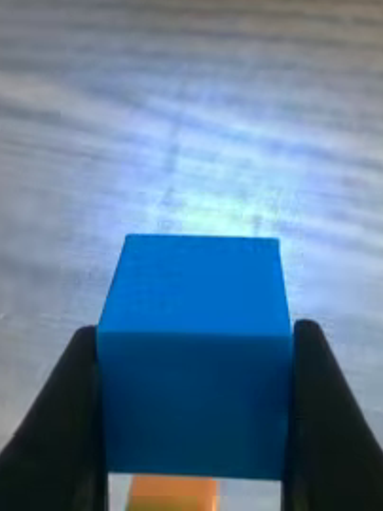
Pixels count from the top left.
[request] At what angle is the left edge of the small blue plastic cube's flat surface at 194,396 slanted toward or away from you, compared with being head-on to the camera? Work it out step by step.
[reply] Normal (right, down, forward): x=-0.03, y=0.39, z=-0.92
Result: Away from me by 2 degrees
